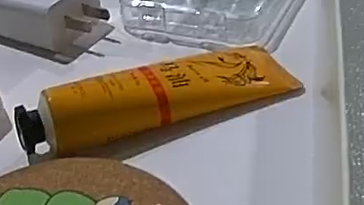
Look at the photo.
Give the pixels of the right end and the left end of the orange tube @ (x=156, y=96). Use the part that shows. (x=296, y=60) and (x=19, y=137)
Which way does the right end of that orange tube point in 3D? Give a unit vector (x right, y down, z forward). [0.88, -0.24, 0.40]
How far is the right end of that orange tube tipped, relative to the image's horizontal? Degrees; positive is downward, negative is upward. -16
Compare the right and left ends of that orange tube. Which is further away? The right end.
